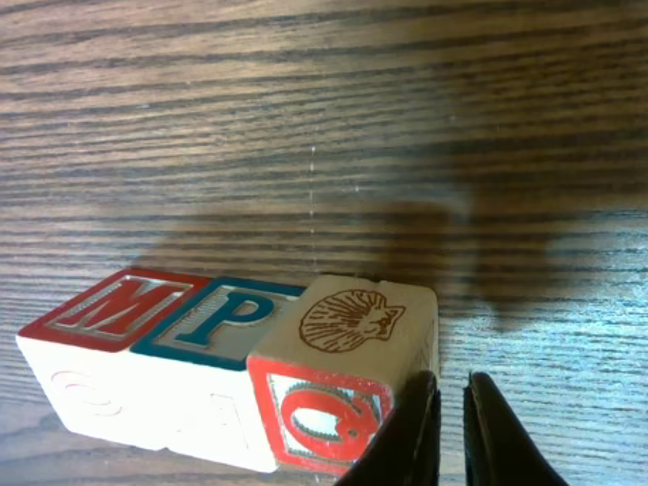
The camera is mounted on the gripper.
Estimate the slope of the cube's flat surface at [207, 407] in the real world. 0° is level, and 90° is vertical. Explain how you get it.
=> Normal (right, down, forward): (-0.44, 0.45, -0.78)
Up: (-0.45, 0.46, -0.77)
Result: 1°.
